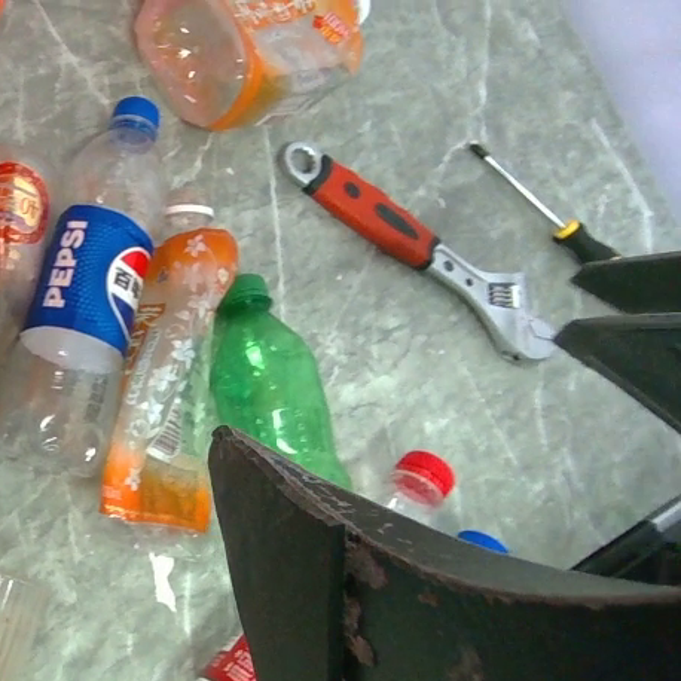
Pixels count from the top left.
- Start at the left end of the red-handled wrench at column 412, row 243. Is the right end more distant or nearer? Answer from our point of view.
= More distant
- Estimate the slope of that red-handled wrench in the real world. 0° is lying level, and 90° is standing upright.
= 0°
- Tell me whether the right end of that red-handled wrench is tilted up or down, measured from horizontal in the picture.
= Down
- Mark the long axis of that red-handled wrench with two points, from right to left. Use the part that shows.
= column 560, row 346 and column 282, row 152
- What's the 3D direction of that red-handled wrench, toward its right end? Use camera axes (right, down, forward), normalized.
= x=0.72, y=0.52, z=0.46
